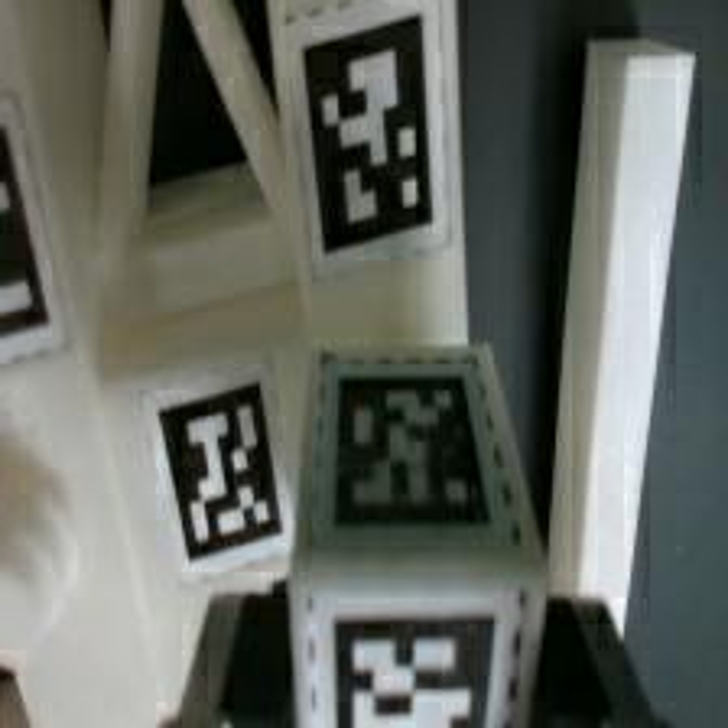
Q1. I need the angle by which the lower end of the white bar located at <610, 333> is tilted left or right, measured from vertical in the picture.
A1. Left by 6 degrees.

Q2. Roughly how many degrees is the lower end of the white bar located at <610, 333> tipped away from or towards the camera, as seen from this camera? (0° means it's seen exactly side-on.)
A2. Away by 23 degrees.

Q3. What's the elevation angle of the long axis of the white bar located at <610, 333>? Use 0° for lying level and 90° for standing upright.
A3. 0 degrees.

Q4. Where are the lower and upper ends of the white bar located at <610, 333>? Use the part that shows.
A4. <582, 609> and <640, 40>

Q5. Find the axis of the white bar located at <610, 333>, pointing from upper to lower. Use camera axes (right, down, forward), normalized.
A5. [0.03, 0.91, 0.41]

